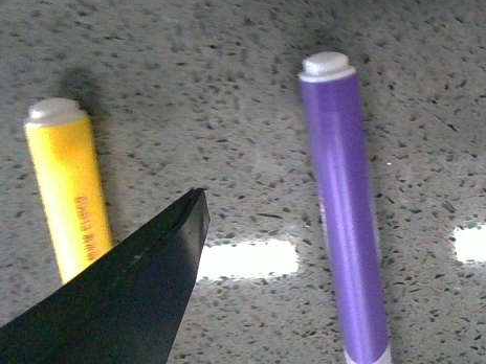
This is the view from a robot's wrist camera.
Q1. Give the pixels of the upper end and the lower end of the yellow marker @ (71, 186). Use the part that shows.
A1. (57, 98) and (86, 276)

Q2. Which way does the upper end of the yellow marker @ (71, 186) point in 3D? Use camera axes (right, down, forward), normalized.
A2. x=-0.07, y=-0.93, z=-0.37

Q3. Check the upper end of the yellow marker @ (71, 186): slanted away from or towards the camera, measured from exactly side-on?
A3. Towards

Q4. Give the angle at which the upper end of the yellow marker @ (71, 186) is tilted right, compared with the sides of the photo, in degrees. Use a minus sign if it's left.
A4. -9

